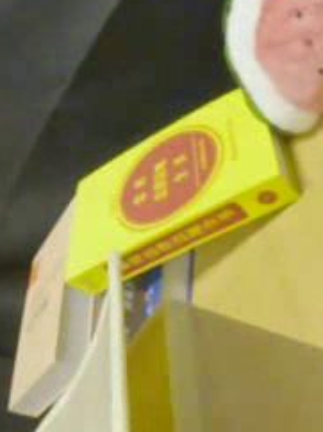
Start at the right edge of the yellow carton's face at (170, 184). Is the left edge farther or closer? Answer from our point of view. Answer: farther
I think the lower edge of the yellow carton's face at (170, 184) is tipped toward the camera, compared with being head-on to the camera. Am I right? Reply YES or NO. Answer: YES
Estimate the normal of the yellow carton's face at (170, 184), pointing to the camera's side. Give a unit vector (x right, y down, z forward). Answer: [-0.61, -0.50, -0.62]
